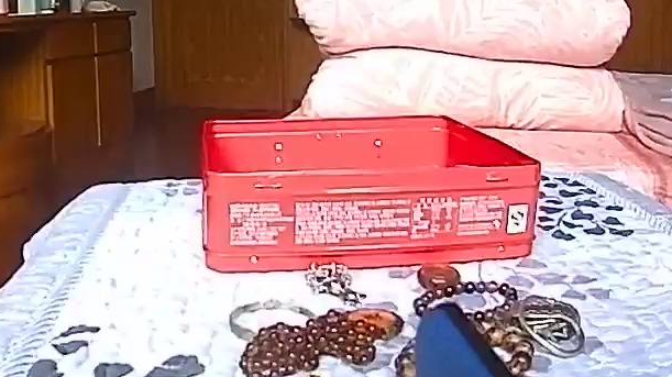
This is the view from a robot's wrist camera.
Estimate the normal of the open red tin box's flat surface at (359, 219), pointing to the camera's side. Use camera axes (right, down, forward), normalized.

(0.19, 0.25, -0.95)

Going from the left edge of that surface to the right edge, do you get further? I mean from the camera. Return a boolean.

True

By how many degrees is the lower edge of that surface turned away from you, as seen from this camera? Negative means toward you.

18

